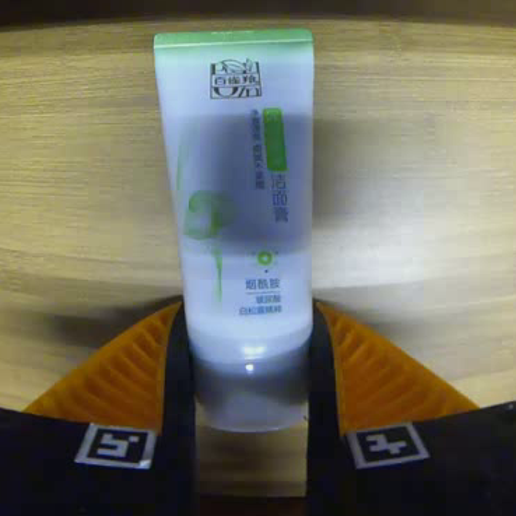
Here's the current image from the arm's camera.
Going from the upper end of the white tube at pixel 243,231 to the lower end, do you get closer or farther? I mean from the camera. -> Farther
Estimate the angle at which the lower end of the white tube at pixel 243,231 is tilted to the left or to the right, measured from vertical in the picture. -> To the right by 3°
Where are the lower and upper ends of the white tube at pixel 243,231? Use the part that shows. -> 255,430 and 234,30
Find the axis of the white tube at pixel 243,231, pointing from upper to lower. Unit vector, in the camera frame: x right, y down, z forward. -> [0.03, 0.91, 0.42]
